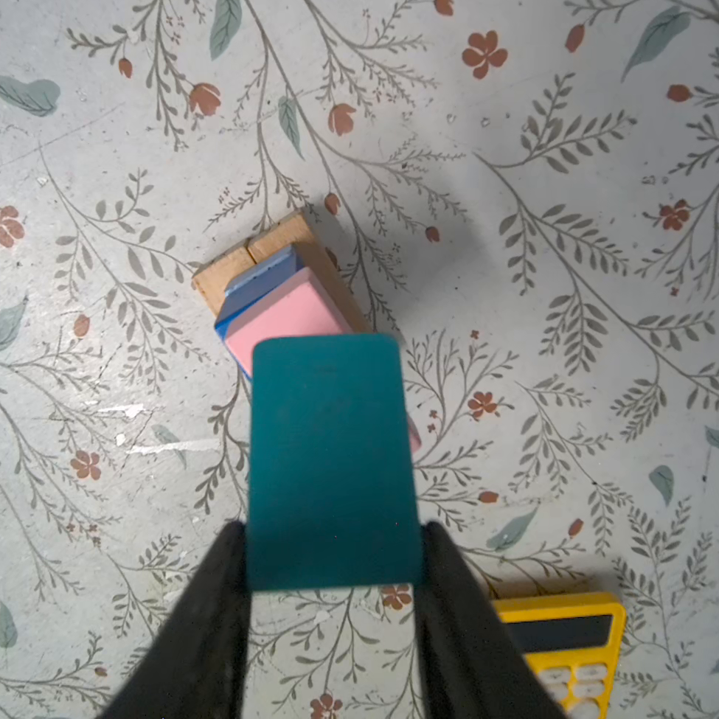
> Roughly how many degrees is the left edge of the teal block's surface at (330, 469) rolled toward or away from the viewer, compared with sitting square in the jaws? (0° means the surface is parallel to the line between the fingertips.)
2° toward
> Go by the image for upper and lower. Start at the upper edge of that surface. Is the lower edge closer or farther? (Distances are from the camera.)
closer
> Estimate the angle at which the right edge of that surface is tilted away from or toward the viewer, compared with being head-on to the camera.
2° away
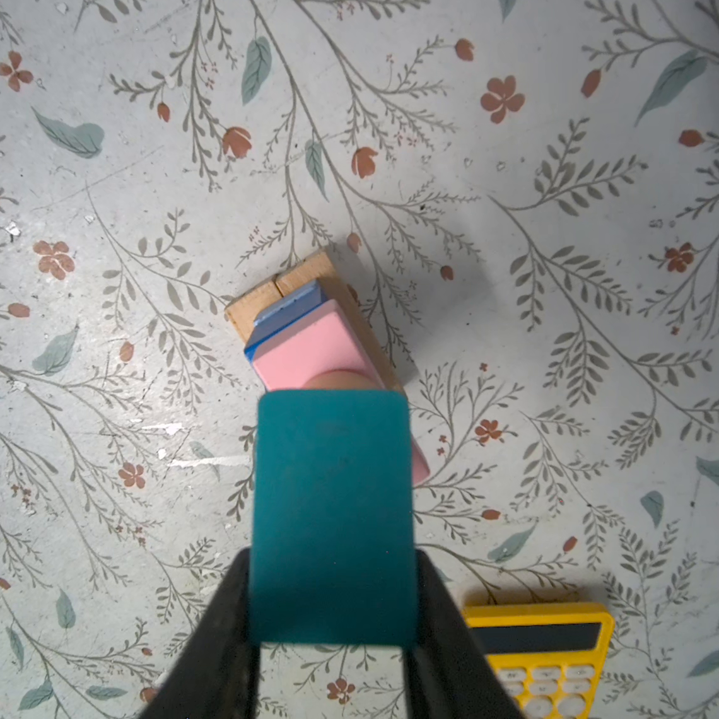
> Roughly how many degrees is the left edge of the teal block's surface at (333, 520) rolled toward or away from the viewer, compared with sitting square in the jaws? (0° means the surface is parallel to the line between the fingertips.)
1° away
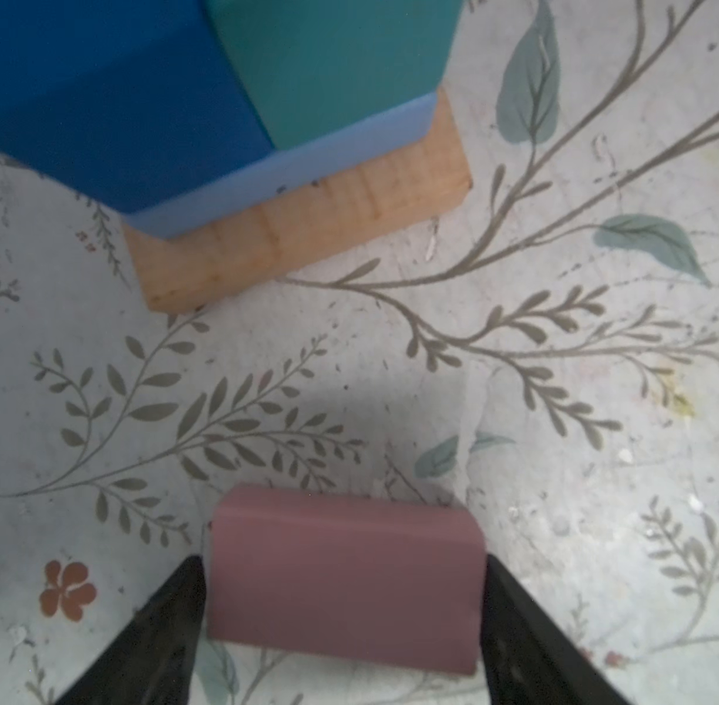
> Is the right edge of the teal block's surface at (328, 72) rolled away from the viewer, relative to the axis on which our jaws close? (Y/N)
Y
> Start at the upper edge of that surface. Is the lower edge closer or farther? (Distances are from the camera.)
farther
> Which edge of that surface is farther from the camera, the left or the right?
right
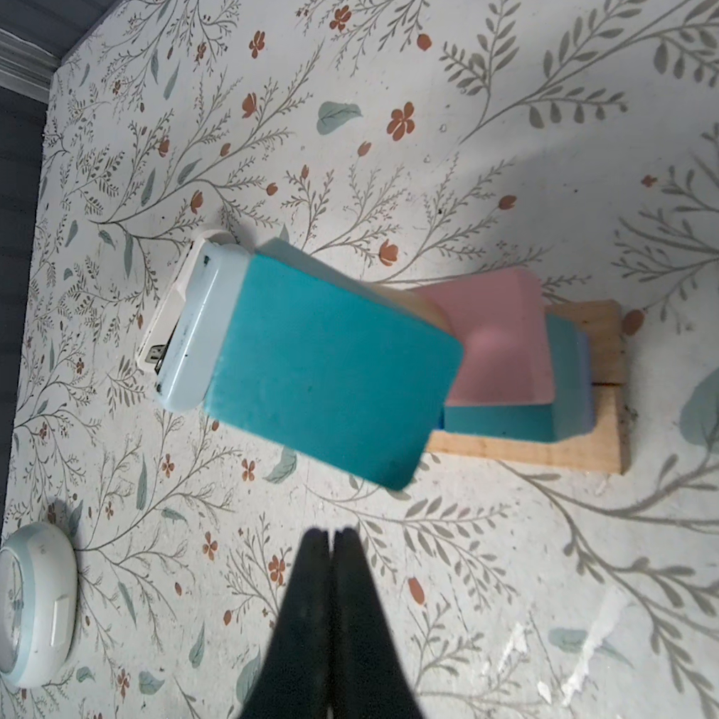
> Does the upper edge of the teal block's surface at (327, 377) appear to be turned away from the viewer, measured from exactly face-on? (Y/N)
N
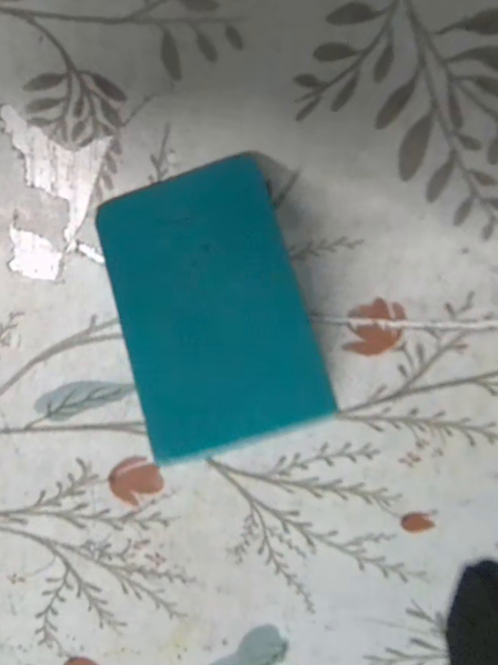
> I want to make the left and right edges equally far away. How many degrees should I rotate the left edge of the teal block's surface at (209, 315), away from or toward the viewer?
turn it 7° toward the viewer
